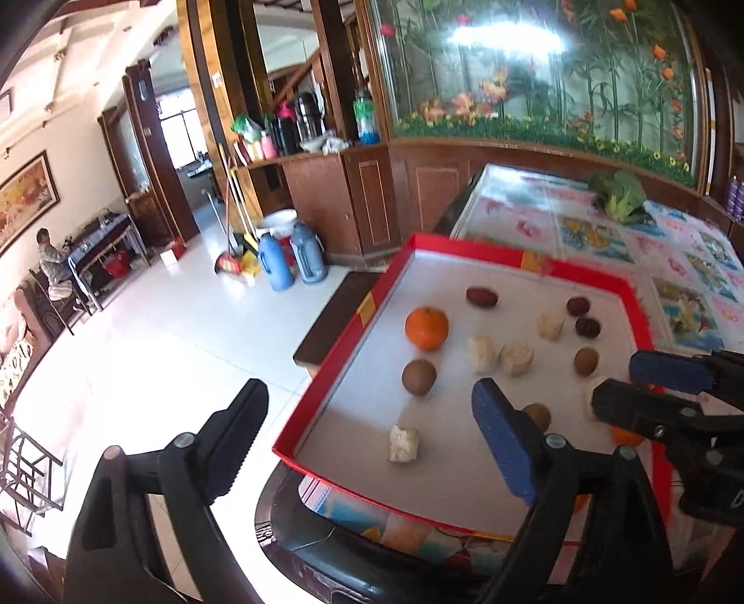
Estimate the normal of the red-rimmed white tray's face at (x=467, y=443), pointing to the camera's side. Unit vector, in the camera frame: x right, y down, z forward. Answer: x=-0.10, y=-0.75, z=-0.65
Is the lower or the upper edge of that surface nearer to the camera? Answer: Lower
